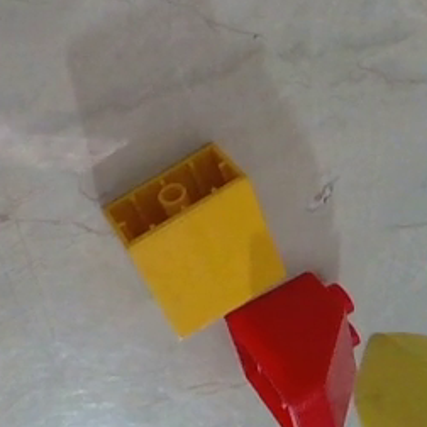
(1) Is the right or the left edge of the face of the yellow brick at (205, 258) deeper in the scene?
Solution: the right edge
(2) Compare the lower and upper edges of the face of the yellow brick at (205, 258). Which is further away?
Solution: the lower edge
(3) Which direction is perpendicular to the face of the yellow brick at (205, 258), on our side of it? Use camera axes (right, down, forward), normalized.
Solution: [0.47, 0.57, -0.67]
